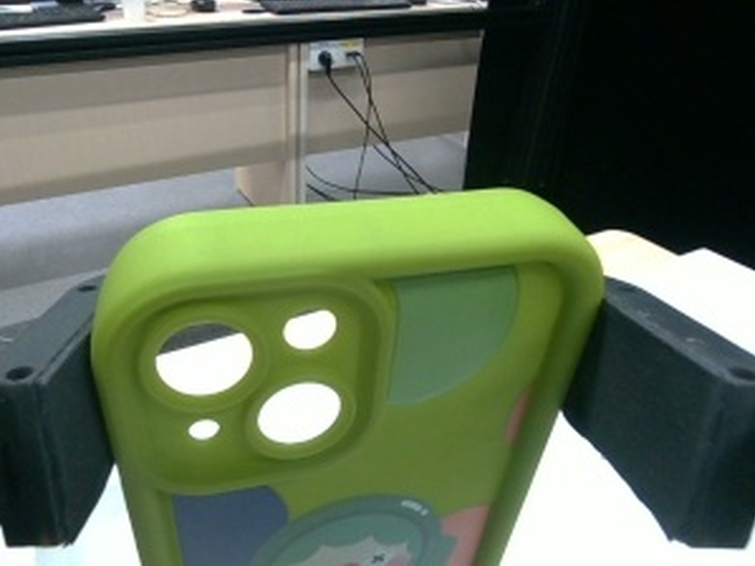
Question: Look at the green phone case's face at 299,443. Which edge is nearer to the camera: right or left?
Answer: The left edge

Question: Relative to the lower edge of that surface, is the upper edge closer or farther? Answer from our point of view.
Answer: Closer

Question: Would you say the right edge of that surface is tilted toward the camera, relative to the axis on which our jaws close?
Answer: No

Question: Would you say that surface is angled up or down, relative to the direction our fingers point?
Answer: Down

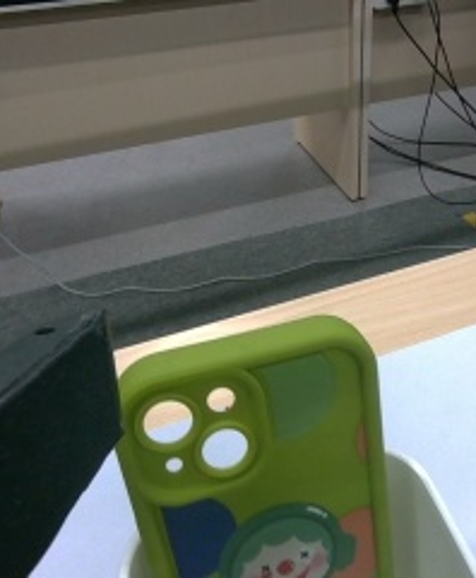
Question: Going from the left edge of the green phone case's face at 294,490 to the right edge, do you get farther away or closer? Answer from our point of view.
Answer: Farther away

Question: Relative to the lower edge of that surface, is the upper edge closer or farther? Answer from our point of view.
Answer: Closer

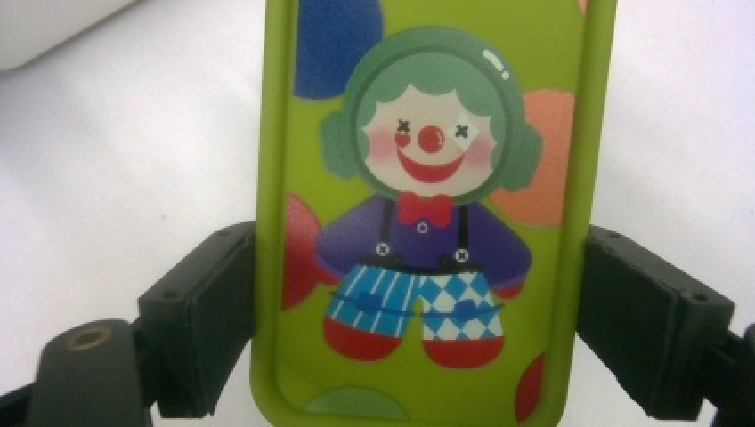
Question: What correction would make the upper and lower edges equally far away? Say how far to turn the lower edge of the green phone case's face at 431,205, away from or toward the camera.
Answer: Turn it 4° toward the camera

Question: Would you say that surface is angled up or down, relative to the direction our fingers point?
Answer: Up

